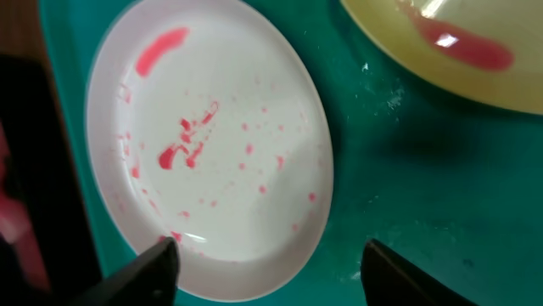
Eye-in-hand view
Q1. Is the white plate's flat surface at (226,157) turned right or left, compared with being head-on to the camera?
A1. Left.

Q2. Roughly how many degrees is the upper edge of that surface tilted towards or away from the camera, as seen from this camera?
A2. Towards the camera by 15 degrees.

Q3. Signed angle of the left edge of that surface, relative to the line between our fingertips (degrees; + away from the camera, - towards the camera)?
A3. 27

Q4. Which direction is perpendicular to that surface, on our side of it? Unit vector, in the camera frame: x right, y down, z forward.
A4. [-0.45, 0.19, -0.87]

